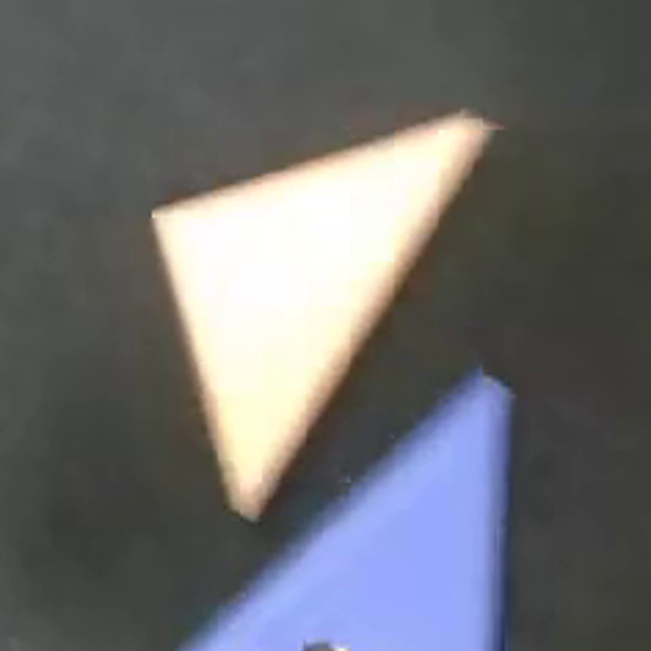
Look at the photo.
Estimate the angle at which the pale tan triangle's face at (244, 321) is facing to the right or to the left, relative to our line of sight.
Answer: Right by 3 deg
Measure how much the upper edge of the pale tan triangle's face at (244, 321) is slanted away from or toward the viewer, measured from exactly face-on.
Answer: Toward by 4 deg
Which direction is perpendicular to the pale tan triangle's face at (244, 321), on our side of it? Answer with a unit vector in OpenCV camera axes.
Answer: [0.11, 0.07, -0.99]
